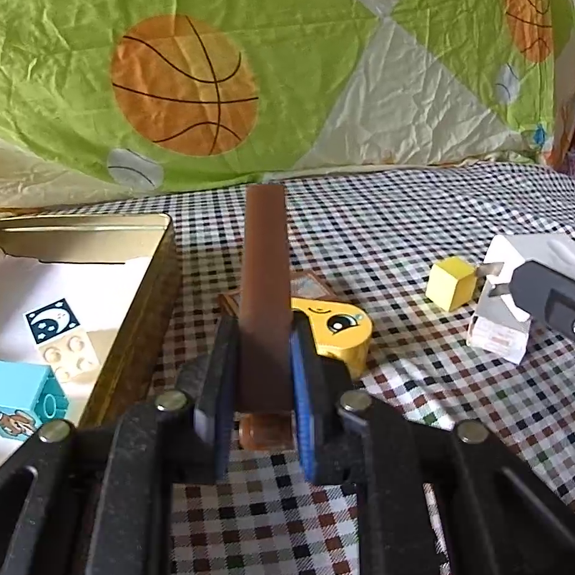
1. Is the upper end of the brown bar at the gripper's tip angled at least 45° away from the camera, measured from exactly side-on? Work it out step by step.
Ends: upper <265, 184>; lower <262, 412>
Axis, lower to upper (right, down, forward): [-0.03, -0.86, 0.52]
Result: No
